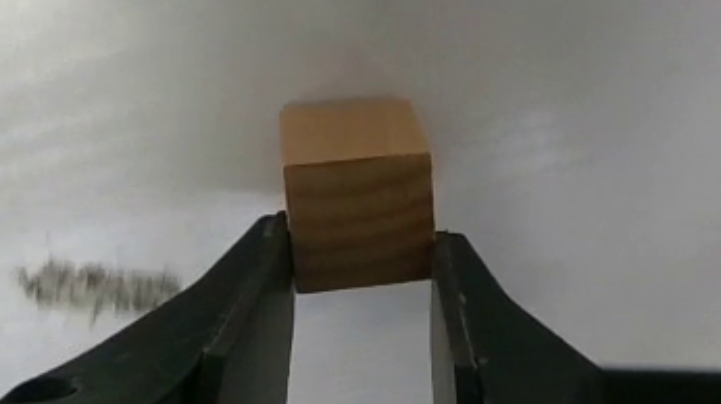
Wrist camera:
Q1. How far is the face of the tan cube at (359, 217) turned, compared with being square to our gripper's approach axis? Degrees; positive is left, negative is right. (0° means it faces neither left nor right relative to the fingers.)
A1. -9

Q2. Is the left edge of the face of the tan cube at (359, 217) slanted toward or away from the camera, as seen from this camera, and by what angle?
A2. 6° toward

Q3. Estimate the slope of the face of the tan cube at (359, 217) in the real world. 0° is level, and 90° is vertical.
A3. 5°

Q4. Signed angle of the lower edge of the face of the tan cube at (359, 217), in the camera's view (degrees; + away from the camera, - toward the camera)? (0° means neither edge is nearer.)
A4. 26

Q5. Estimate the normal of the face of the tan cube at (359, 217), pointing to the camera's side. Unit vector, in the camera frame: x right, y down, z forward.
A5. [0.09, 0.42, -0.90]

